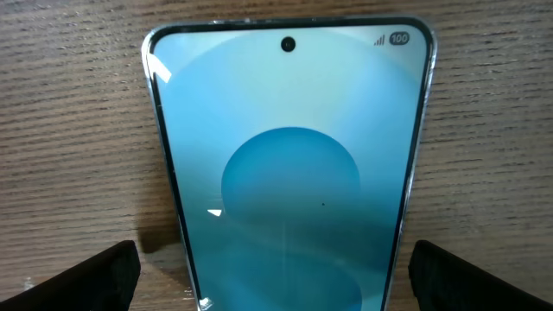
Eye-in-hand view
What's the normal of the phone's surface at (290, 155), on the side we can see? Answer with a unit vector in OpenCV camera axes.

x=0.01, y=0.38, z=-0.92

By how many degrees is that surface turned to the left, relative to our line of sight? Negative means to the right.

-4

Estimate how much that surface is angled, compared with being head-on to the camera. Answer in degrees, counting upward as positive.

-22

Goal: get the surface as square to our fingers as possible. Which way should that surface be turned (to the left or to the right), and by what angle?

Turn it to the left by 1 degree.

